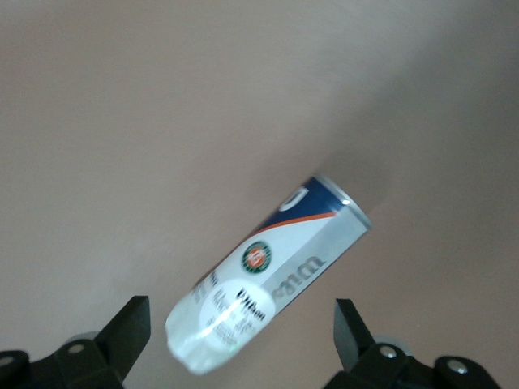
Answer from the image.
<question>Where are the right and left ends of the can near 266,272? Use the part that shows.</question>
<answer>345,193 and 177,360</answer>
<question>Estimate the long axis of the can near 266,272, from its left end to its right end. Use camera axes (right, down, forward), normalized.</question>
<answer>[0.70, -0.71, -0.05]</answer>
